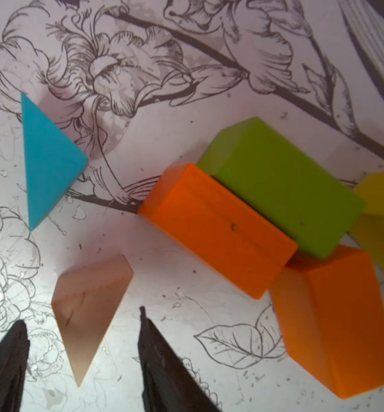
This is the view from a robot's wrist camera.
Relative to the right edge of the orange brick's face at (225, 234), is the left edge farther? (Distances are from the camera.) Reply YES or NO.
NO
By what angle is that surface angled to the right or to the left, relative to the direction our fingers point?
Right by 1°
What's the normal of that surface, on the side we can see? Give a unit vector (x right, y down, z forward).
x=0.44, y=0.08, z=-0.90
